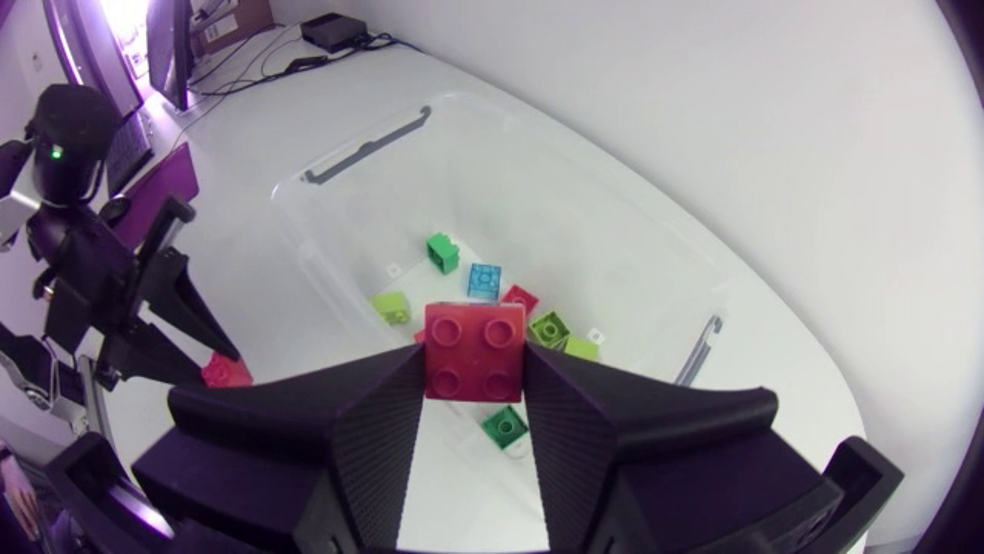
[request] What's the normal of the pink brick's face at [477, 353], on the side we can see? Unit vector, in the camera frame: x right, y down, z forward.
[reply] [-0.01, -0.04, -1.00]
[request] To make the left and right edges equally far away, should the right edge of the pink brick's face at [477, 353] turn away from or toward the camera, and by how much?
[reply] turn it 3° away from the camera
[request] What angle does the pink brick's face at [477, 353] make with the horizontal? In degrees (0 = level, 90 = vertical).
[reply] 28°
